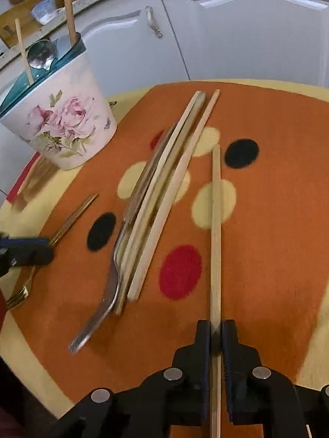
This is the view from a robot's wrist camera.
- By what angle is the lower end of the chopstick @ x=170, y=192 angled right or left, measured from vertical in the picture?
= left by 22 deg
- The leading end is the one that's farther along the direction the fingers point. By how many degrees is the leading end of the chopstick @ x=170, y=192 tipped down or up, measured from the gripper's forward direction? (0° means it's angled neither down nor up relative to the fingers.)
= up by 58 deg
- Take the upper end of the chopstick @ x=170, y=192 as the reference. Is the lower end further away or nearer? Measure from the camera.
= nearer
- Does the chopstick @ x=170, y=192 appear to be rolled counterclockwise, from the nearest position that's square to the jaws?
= no
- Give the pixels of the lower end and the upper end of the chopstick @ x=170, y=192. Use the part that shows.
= x=132, y=301 and x=219, y=90
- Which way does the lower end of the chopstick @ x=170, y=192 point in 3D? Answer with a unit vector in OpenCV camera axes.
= [-0.32, 0.85, -0.42]
